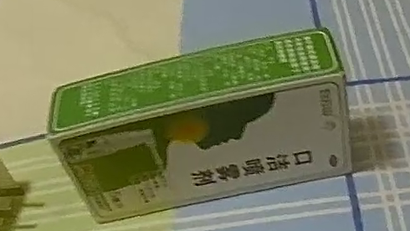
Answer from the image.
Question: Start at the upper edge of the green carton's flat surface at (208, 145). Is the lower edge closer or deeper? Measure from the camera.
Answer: deeper

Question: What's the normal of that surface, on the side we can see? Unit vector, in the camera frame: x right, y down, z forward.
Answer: [0.07, 0.66, -0.75]

